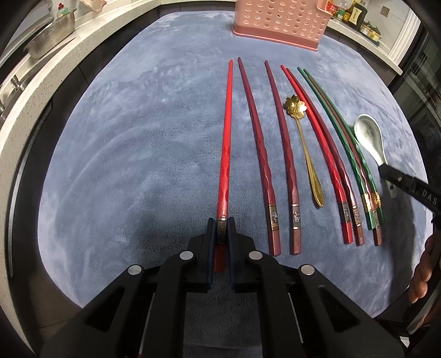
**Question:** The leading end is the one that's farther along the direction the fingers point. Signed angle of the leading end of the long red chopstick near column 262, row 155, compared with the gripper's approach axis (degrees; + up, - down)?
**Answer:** 54

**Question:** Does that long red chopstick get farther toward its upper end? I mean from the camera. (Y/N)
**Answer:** Y

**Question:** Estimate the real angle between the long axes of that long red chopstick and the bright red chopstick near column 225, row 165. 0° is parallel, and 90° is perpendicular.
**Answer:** 7°

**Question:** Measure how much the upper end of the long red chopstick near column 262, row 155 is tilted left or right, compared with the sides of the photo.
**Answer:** Left by 11°

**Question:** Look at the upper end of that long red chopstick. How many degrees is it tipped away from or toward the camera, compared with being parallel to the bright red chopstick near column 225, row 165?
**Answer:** Toward the camera by 2°

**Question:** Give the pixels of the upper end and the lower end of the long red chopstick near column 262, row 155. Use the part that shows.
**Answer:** column 238, row 57 and column 275, row 256

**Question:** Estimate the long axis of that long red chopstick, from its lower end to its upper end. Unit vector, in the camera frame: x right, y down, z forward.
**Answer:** (-0.06, -0.94, 0.34)

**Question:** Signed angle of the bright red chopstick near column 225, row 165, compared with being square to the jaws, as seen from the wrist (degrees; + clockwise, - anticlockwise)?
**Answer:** 4

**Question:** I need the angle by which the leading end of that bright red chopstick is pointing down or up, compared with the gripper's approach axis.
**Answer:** Up by 54°

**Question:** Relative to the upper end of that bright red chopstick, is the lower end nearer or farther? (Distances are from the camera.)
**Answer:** Nearer

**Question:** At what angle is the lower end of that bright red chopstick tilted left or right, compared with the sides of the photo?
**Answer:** Left by 3°

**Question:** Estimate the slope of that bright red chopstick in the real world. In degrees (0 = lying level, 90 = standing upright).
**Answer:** 0°

